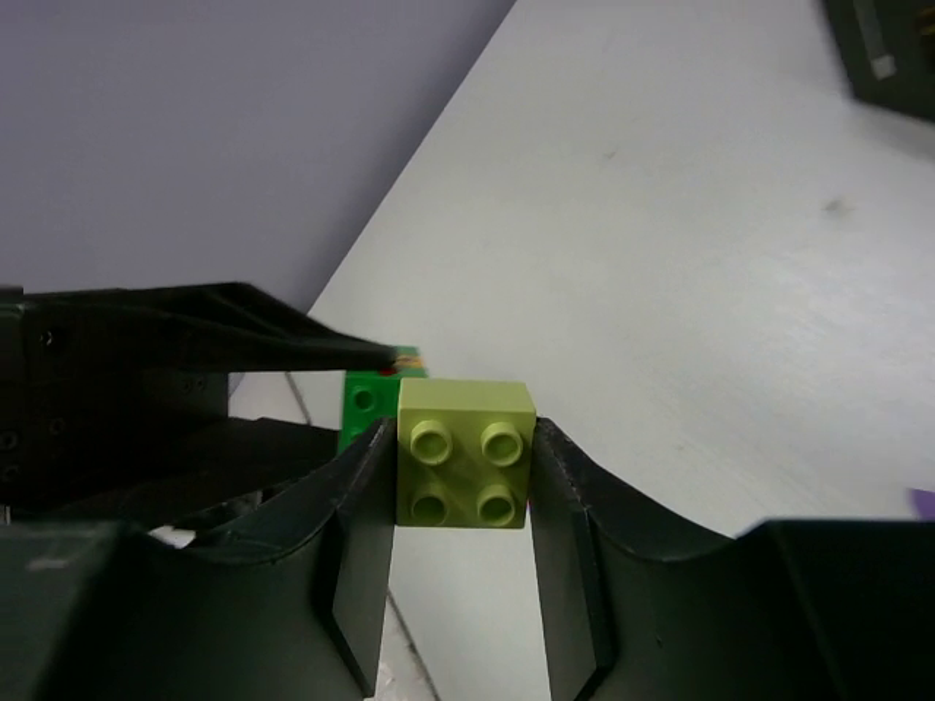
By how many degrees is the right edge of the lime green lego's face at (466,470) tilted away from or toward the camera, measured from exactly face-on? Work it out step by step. Normal (right, down, forward): x=0.01, y=0.19, z=-0.98
Result: 0 degrees
